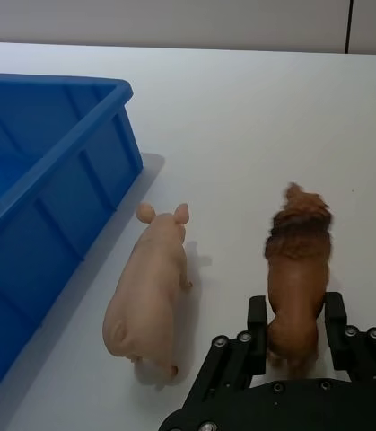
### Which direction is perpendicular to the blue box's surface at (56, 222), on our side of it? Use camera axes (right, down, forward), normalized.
[0.95, 0.13, -0.28]

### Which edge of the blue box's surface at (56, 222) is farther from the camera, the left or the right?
the right edge

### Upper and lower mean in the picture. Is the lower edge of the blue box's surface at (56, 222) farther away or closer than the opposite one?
farther away

